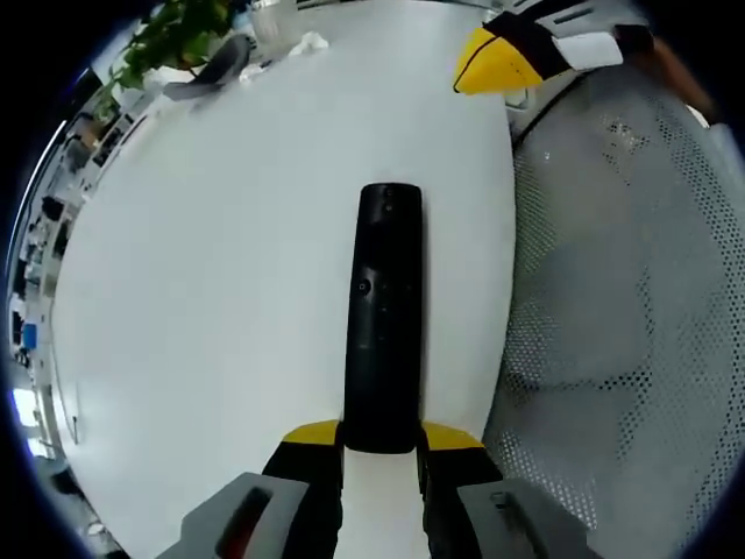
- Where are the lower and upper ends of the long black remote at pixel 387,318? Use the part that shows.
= 381,453 and 393,183
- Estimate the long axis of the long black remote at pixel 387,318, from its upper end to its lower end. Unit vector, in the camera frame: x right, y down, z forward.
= [-0.06, 0.97, -0.25]
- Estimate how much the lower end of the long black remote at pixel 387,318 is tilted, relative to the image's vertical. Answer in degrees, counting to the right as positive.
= -3
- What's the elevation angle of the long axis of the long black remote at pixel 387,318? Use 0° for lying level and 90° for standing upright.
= 2 degrees.
